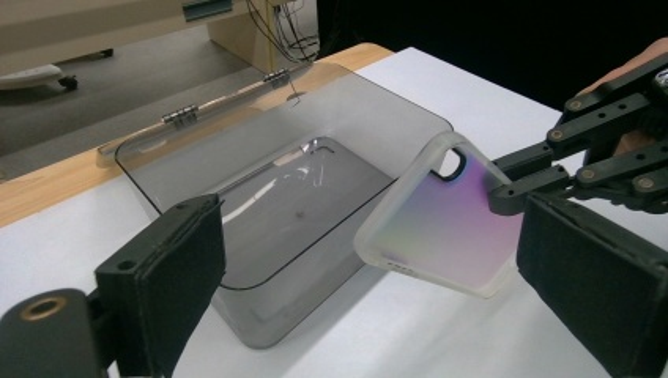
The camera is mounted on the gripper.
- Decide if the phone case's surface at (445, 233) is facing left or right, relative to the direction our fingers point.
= right
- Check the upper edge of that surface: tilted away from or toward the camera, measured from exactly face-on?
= toward
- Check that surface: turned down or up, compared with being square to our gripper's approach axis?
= down
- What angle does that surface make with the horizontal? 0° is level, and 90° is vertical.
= 78 deg
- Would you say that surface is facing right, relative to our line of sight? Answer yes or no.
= yes
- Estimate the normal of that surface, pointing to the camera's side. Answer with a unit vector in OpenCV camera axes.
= (0.38, 0.52, -0.77)
